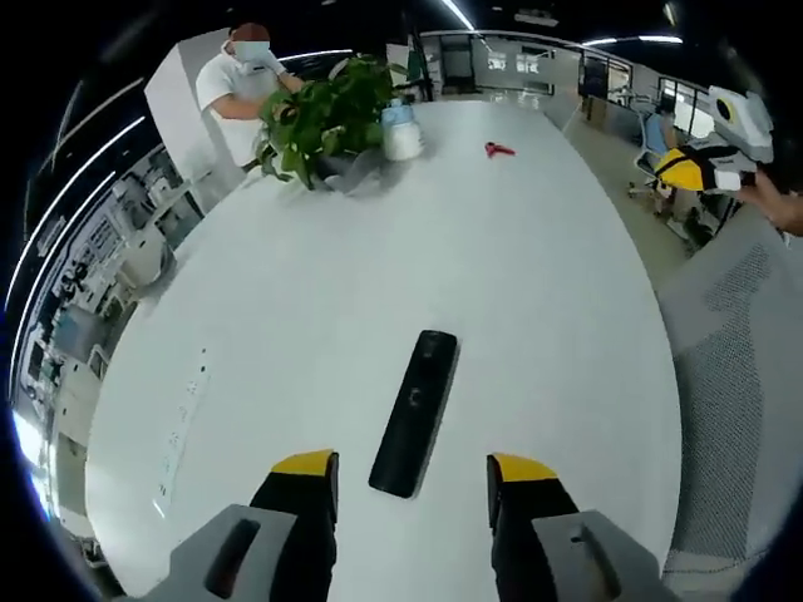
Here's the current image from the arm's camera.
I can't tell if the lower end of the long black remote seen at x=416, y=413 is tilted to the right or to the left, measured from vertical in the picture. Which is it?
To the left.

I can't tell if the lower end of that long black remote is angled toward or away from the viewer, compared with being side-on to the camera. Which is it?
Toward the viewer.

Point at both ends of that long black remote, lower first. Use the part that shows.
x=387, y=492 and x=443, y=332

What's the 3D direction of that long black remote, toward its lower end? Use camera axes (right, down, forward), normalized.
x=-0.34, y=0.77, z=-0.53

